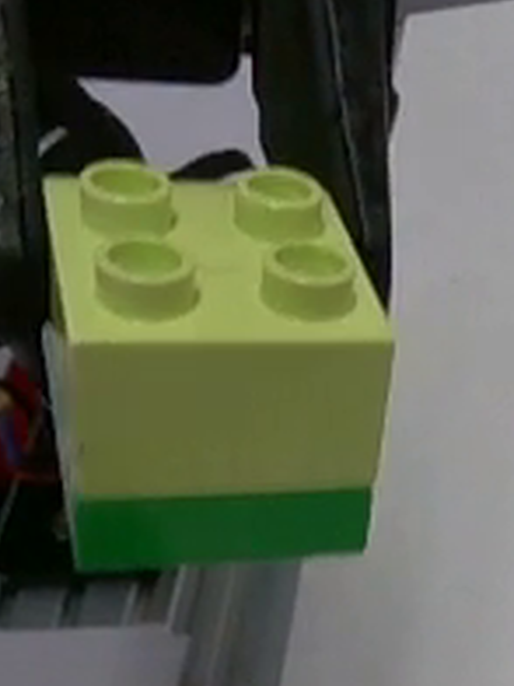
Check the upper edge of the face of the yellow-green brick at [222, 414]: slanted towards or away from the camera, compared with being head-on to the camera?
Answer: towards
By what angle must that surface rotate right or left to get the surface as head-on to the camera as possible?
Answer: turn it left by 8 degrees
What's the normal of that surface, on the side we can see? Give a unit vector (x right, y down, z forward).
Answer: x=0.13, y=0.50, z=-0.86
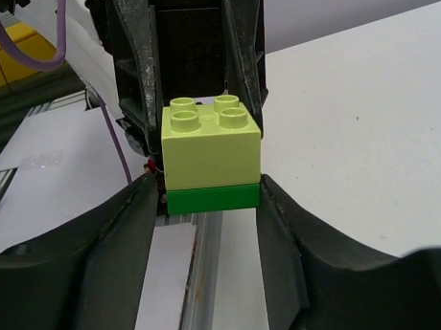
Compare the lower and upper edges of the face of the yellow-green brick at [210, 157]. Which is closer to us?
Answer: upper
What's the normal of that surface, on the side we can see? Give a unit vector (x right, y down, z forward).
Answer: x=0.10, y=0.46, z=-0.88
